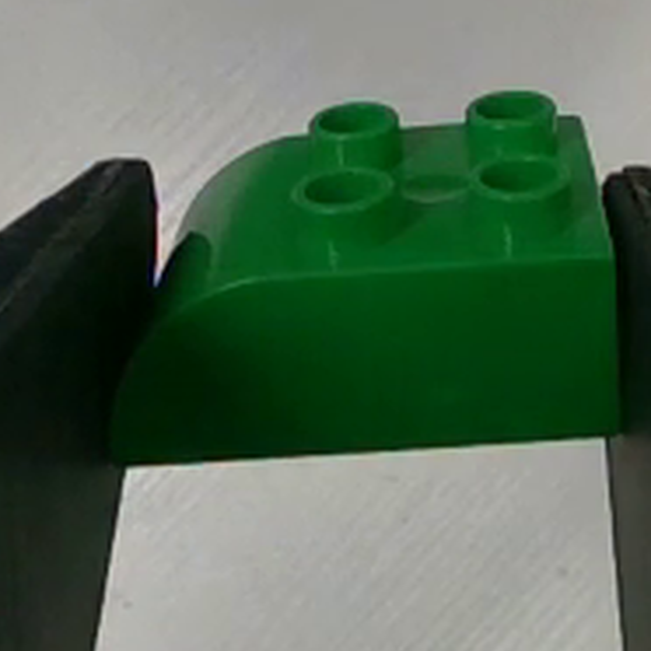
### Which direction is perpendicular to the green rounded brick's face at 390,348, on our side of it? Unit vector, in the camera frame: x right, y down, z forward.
[-0.07, 0.46, -0.89]

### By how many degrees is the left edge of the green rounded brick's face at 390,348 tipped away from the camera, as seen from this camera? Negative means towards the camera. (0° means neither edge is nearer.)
2

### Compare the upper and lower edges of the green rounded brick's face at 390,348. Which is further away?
Lower.

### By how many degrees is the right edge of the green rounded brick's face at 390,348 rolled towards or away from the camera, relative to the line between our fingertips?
1° towards.

